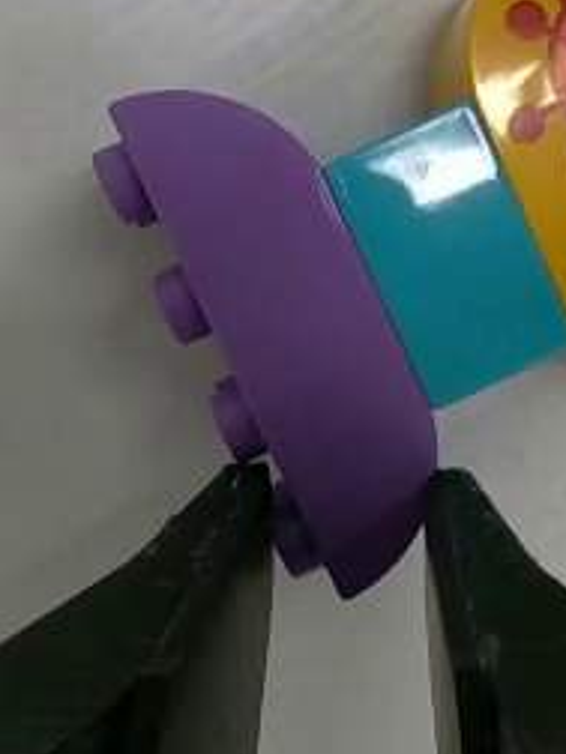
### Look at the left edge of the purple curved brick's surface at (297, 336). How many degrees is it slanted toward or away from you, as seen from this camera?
toward by 2 deg

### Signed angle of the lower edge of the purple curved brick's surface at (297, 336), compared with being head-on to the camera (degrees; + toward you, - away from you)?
-1

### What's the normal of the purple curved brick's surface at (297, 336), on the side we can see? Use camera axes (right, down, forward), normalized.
(0.02, 0.06, -1.00)

